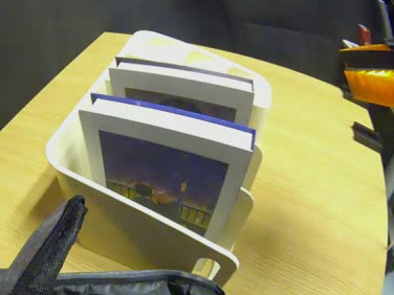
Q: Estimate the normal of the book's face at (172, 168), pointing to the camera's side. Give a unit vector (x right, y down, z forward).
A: [-0.26, 0.64, -0.73]
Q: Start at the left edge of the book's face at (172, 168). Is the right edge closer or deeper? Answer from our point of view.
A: Closer
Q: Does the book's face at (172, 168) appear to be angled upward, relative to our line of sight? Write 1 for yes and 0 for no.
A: 0
